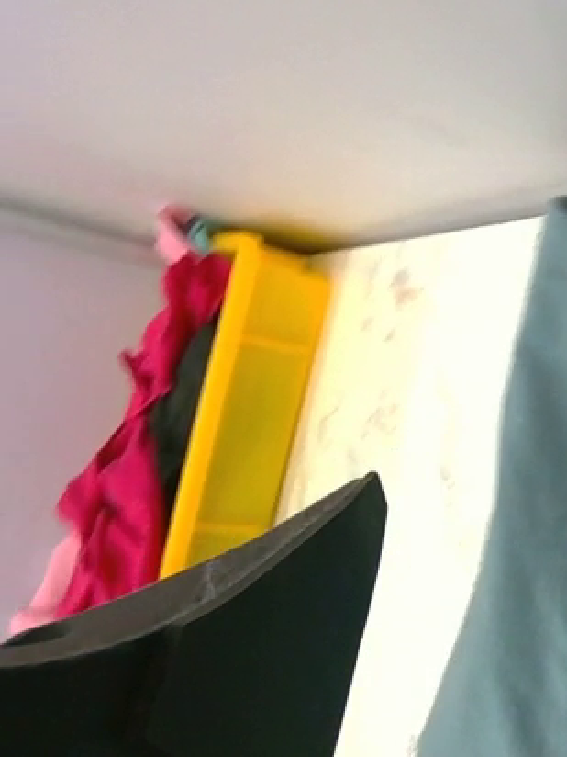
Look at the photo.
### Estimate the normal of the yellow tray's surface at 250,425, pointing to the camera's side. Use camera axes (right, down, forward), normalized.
x=0.40, y=0.18, z=-0.90

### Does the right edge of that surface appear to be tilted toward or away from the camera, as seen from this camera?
away

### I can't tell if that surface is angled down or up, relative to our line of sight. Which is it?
down

